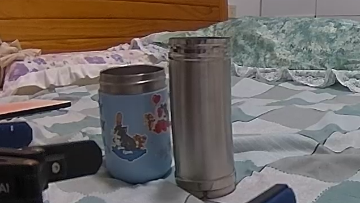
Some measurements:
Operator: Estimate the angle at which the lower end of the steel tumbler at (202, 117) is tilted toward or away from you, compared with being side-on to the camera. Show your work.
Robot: Ends: lower (210, 198); upper (200, 36)
Axis, upper to lower (right, down, forward): x=0.05, y=0.99, z=0.12
Result: away by 9°
